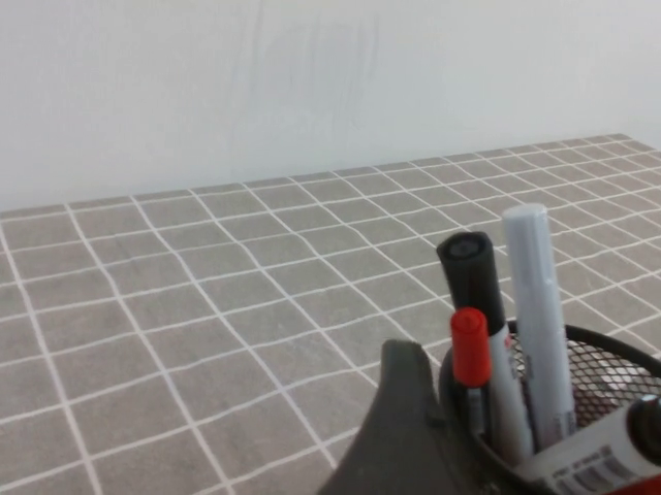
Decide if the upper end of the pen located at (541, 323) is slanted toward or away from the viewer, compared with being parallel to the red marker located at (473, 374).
Away from the viewer
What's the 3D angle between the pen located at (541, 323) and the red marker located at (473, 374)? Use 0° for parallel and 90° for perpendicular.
27°
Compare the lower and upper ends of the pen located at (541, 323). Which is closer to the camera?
The upper end
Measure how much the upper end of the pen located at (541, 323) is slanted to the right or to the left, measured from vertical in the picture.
9° to the left
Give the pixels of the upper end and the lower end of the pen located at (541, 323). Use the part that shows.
(523, 204) and (560, 448)
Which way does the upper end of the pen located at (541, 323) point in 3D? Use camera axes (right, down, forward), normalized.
(-0.22, -0.94, -0.25)
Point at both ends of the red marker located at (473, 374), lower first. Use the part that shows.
(478, 444) and (467, 307)
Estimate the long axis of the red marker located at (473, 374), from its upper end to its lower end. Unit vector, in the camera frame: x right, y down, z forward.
(0.20, 0.73, 0.66)
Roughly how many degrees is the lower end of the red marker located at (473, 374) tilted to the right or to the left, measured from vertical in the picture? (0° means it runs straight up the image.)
5° to the right
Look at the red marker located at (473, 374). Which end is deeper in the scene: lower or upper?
The lower end
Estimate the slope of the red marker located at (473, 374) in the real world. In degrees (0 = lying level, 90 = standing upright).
67°
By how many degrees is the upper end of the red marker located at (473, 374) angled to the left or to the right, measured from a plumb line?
12° to the left
